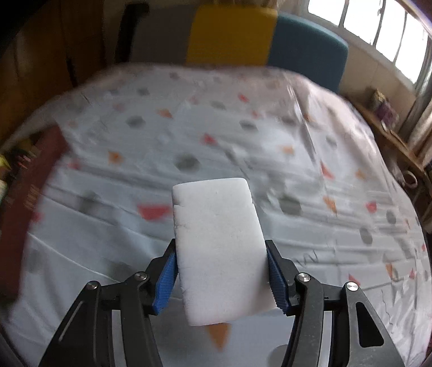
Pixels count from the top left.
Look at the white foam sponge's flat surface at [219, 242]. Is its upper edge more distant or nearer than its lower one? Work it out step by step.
Normal (right, down, forward): [0.05, -0.56, -0.83]
Result: More distant
